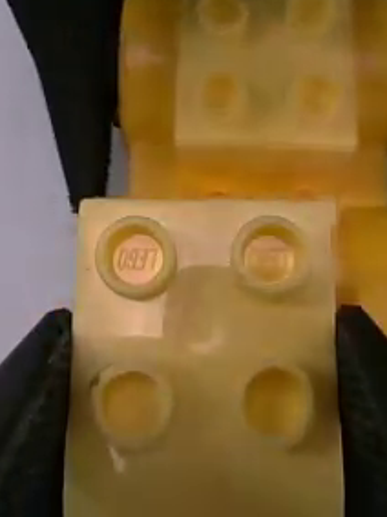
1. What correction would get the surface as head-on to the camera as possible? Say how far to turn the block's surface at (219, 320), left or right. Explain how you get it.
Normal (right, down, forward): x=0.01, y=-0.09, z=-1.00
Result: turn it 3° left
